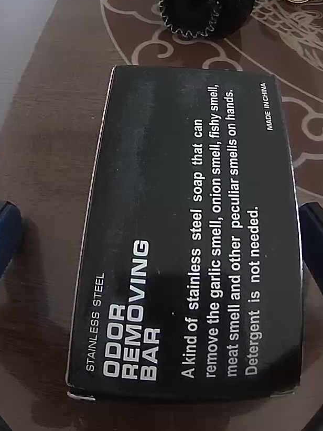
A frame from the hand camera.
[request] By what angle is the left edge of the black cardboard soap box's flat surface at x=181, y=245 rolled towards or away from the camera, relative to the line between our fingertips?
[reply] 0°.
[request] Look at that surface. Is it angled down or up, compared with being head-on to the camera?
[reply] Up.
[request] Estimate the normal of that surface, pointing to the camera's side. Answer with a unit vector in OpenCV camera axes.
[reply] [0.03, -0.30, -0.95]
